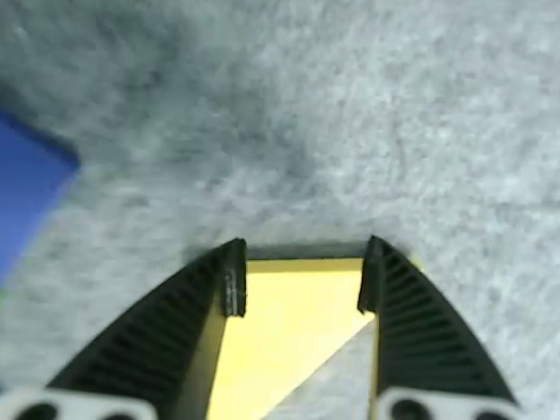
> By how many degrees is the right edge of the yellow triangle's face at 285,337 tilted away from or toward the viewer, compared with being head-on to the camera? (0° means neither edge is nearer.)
Away by 3 deg.
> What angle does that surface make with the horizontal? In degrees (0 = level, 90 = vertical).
4 deg.
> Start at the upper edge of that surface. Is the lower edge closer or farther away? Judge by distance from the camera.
Farther away.
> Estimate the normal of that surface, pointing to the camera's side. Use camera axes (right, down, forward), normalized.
[0.03, 0.43, -0.90]
